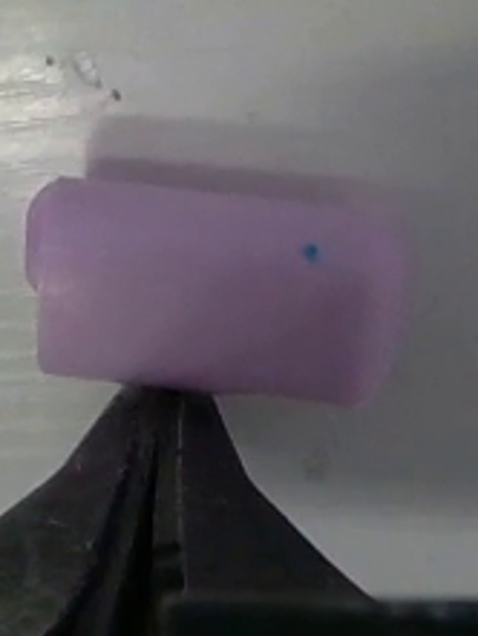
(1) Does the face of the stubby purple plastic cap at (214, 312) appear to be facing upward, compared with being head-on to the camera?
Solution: nope
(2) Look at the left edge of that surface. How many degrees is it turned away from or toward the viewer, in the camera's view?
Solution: 5 degrees away from the viewer
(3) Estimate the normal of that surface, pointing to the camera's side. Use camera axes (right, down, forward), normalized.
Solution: x=-0.07, y=0.46, z=-0.88
